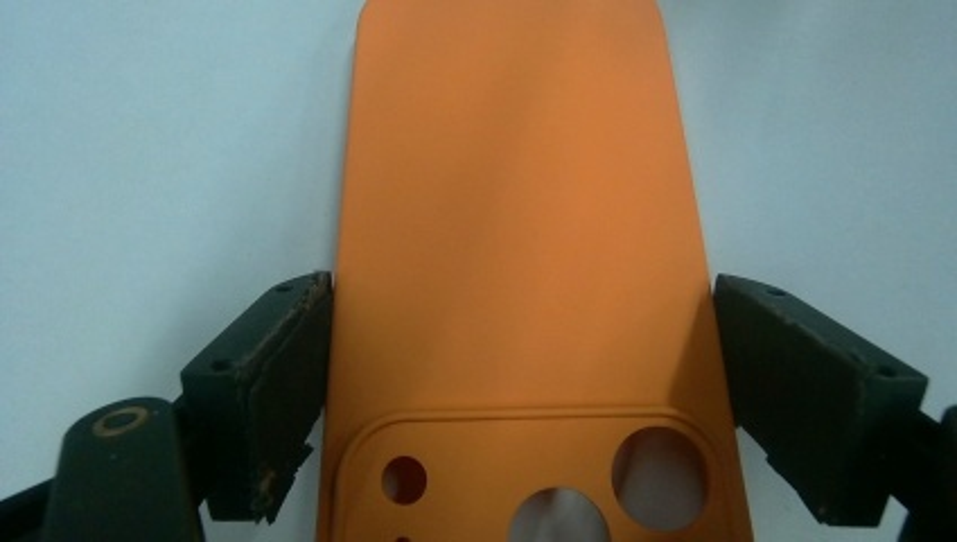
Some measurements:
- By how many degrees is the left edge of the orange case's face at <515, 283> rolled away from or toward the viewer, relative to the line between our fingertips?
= 0°
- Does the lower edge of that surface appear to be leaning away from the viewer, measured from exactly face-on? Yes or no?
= no
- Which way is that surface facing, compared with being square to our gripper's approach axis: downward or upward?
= up
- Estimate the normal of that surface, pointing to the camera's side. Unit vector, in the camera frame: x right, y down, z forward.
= x=0.00, y=-0.35, z=-0.94
